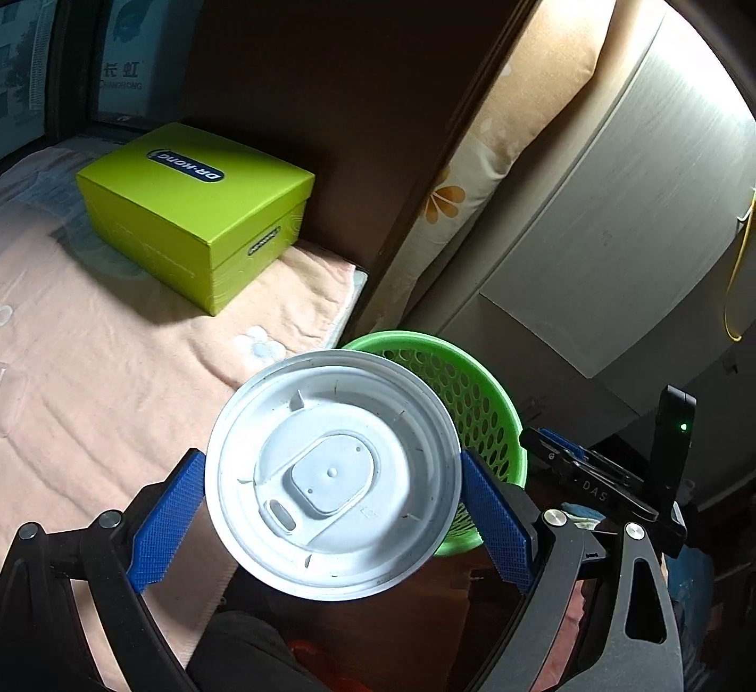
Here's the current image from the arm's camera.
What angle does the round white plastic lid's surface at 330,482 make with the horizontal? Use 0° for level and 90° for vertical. 17°
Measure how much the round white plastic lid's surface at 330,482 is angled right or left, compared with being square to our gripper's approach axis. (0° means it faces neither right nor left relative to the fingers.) 1° right
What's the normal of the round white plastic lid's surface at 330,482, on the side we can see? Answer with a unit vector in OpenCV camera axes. x=0.16, y=-0.48, z=-0.86
